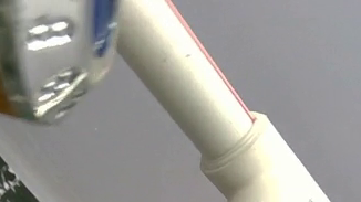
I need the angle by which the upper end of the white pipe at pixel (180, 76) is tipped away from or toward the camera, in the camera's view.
Toward by 15 deg

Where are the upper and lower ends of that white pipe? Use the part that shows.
(117, 5) and (238, 141)

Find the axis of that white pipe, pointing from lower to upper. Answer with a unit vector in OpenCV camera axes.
[-0.66, -0.69, -0.29]

